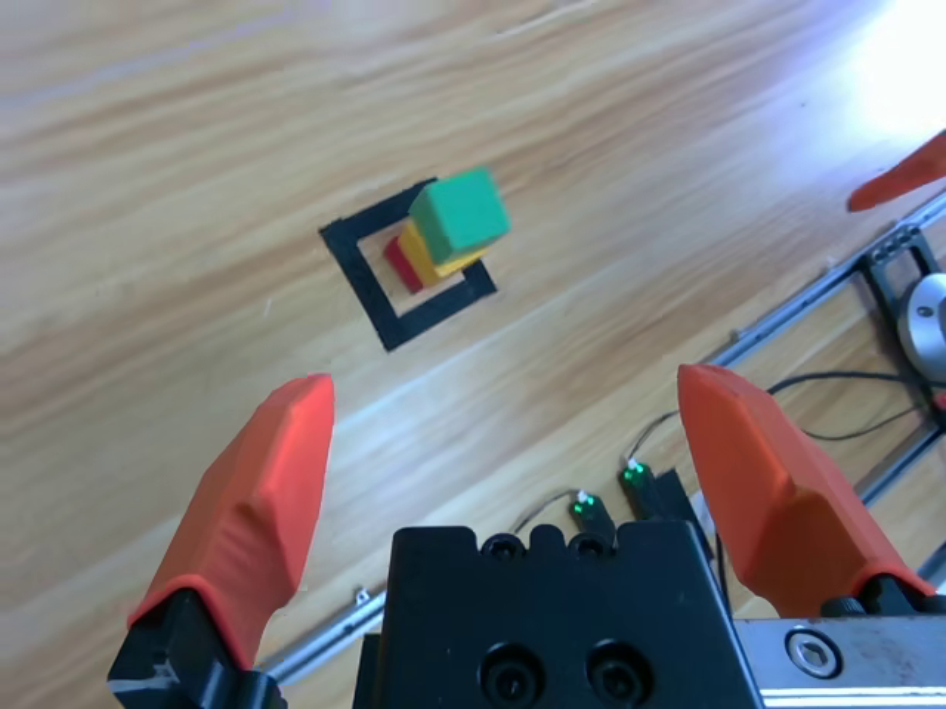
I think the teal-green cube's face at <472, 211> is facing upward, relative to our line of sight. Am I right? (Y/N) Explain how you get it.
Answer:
Normal (right, down, forward): x=0.32, y=-0.11, z=-0.94
Result: Y
